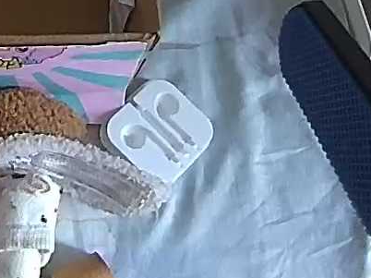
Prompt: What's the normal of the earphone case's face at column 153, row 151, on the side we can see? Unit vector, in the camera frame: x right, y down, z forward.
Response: x=0.24, y=0.03, z=-0.97

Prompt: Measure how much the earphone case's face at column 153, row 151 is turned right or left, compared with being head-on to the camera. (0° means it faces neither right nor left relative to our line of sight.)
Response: Right by 11 degrees

